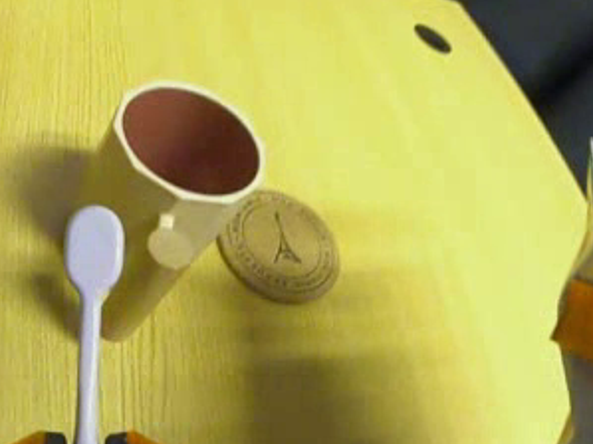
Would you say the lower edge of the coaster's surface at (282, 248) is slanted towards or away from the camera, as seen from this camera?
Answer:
towards
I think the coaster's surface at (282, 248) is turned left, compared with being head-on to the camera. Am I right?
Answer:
no
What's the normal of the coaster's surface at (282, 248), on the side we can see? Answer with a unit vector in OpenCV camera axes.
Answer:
[0.52, -0.50, -0.69]
